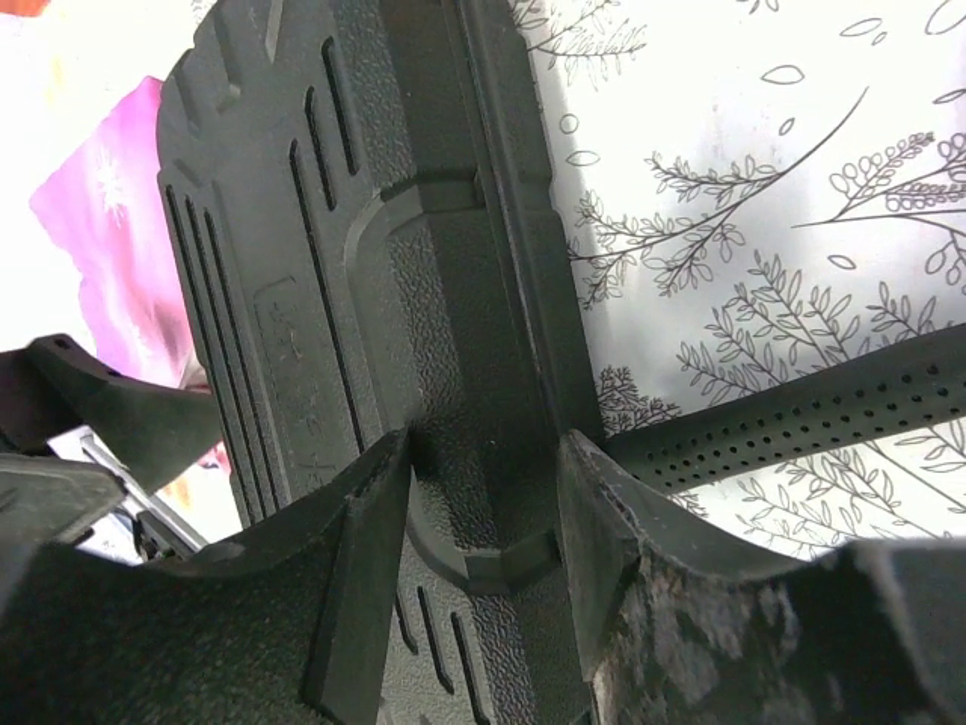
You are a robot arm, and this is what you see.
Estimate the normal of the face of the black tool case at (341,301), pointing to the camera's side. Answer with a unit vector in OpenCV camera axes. x=-0.70, y=0.19, z=-0.69
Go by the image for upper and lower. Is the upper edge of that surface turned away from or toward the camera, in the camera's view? Toward
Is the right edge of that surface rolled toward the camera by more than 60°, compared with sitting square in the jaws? Nope
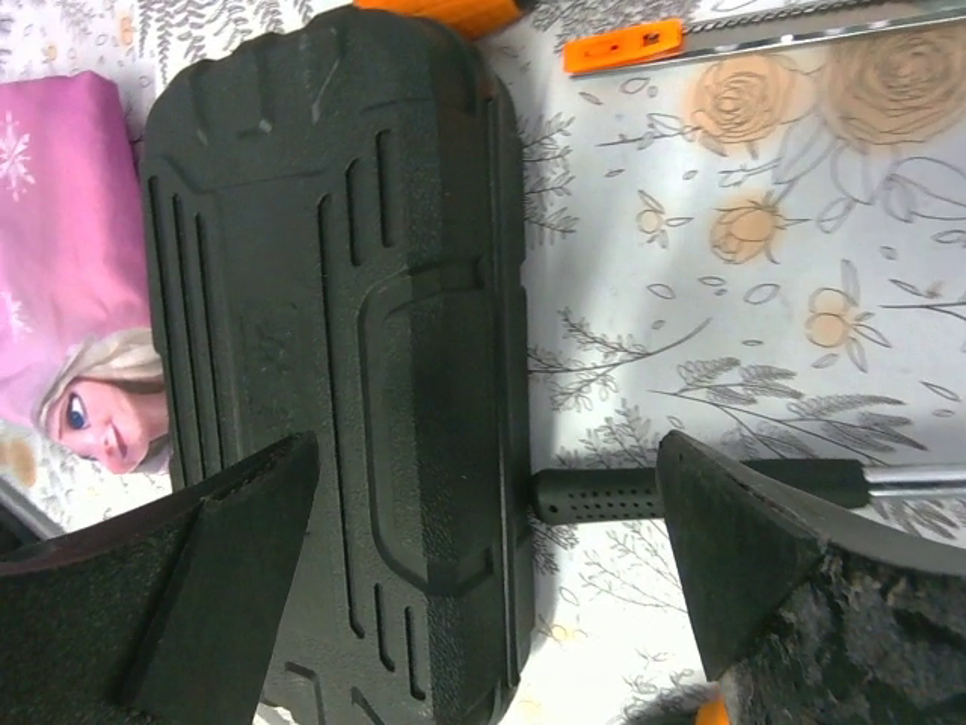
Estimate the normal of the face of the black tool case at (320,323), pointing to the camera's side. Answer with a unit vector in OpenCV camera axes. x=-0.48, y=0.14, z=-0.87
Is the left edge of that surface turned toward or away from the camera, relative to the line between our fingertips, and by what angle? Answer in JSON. {"direction": "away", "degrees": 28}
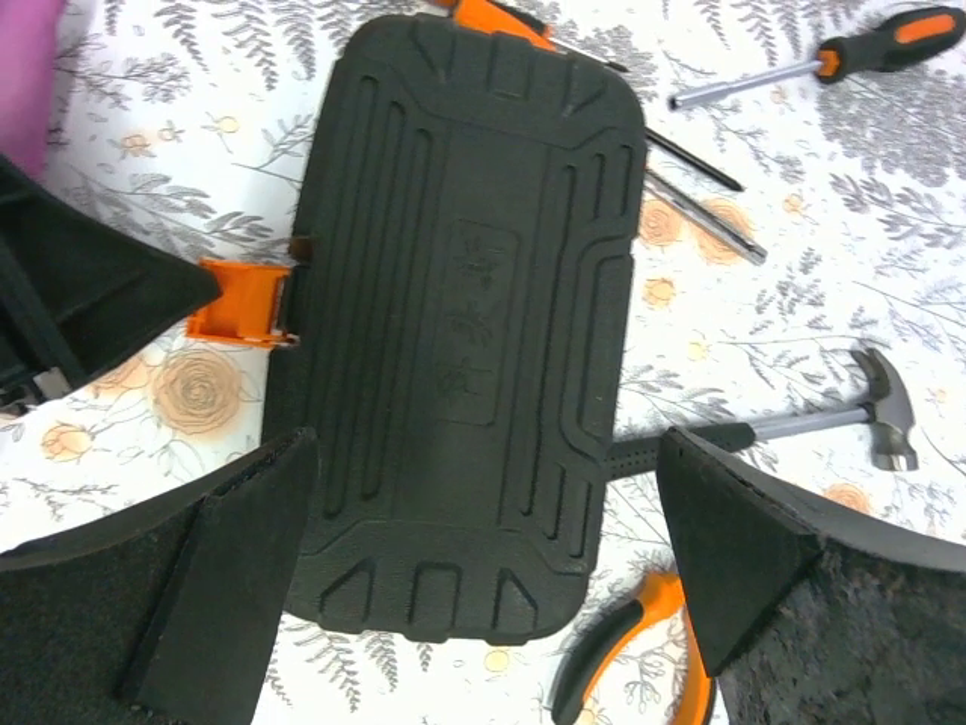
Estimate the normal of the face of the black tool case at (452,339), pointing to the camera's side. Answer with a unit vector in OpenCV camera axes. x=0.21, y=-0.07, z=-0.97
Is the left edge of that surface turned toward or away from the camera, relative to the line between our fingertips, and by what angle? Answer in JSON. {"direction": "toward", "degrees": 13}
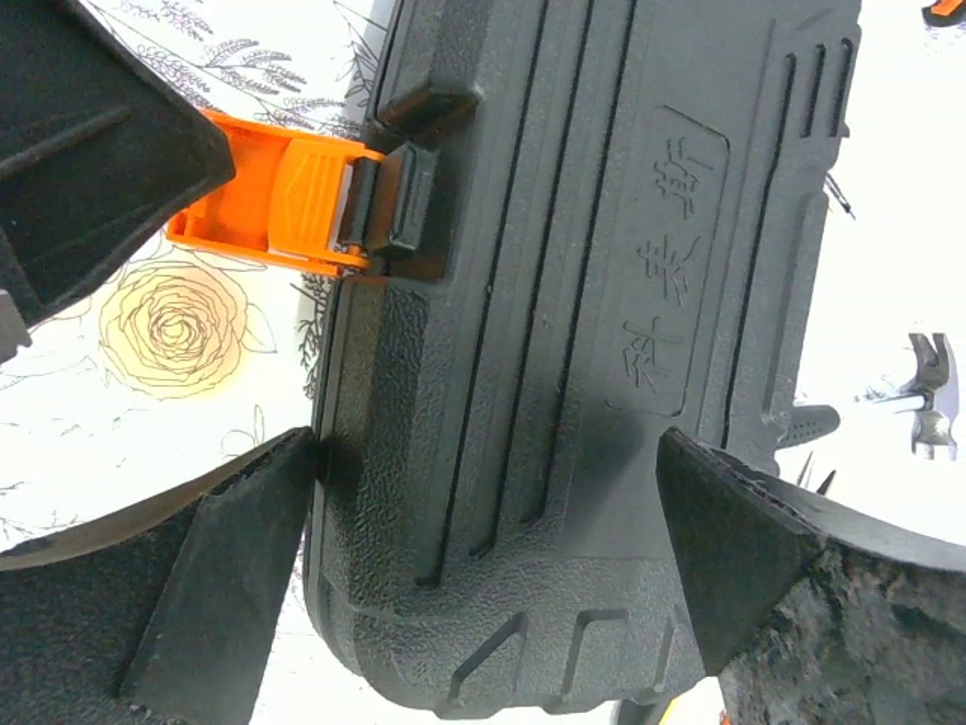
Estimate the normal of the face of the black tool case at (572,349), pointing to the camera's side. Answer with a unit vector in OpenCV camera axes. x=0.45, y=0.06, z=-0.89
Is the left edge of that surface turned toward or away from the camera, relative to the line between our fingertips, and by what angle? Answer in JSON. {"direction": "toward", "degrees": 28}
